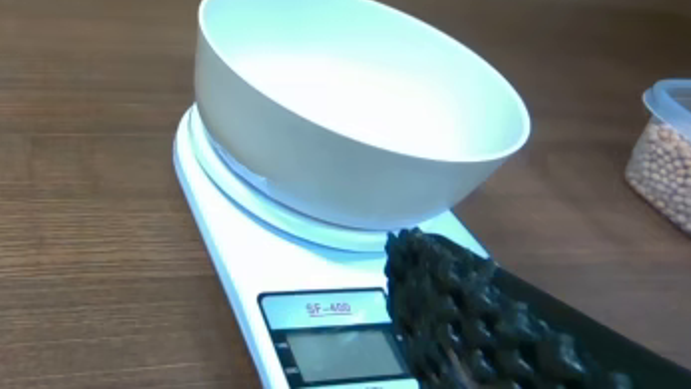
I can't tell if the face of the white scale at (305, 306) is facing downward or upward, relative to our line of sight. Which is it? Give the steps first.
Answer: Normal (right, down, forward): x=0.38, y=-0.67, z=-0.64
Result: up
